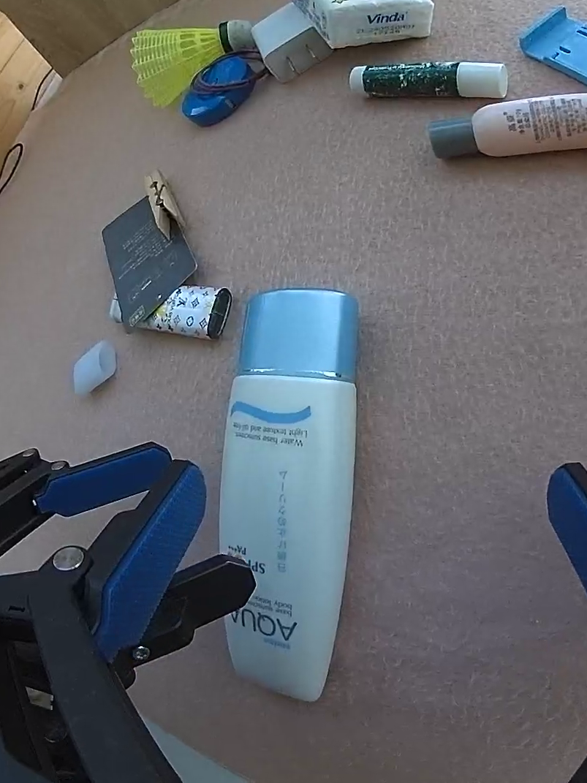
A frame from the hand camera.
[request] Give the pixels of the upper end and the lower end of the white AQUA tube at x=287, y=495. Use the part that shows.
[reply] x=303, y=288 and x=283, y=699
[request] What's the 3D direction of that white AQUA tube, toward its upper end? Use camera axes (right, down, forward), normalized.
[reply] (0.08, -0.99, 0.07)
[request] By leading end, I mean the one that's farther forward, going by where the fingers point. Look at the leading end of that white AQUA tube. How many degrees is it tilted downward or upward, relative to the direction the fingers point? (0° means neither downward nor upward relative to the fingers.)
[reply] up by 64 degrees
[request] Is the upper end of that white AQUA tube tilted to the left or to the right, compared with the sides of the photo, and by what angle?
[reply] right by 3 degrees
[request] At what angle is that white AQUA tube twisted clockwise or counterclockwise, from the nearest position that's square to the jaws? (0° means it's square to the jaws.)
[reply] CW by 4 degrees
